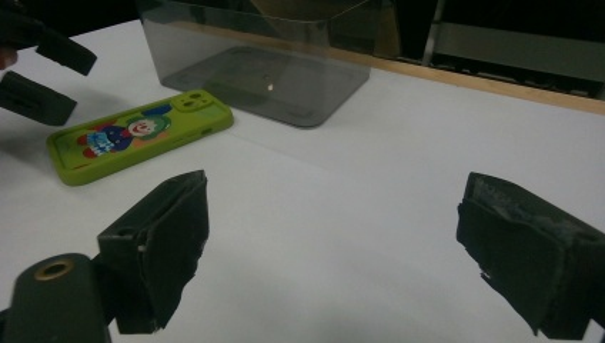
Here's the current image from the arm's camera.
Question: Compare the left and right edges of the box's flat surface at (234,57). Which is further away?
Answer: left

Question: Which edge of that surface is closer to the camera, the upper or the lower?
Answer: upper

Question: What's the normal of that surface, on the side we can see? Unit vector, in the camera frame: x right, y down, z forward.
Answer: [-0.50, 0.55, -0.67]

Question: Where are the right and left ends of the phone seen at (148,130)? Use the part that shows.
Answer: (228,102) and (52,164)

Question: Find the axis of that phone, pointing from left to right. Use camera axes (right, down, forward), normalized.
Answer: [0.76, -0.42, 0.50]

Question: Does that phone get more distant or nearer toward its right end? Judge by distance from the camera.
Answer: more distant

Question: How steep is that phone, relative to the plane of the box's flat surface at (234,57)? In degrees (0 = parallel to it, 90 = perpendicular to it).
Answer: 71 degrees

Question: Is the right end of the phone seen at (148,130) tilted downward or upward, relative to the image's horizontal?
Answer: up

